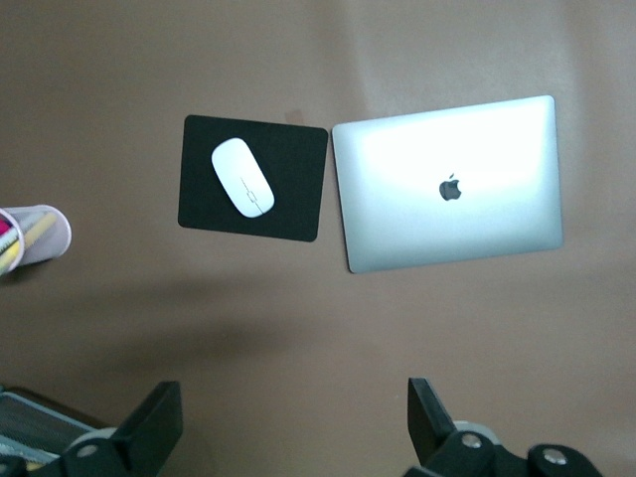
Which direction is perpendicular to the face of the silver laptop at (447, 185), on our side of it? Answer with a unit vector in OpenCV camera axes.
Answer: [-0.05, 0.11, -0.99]
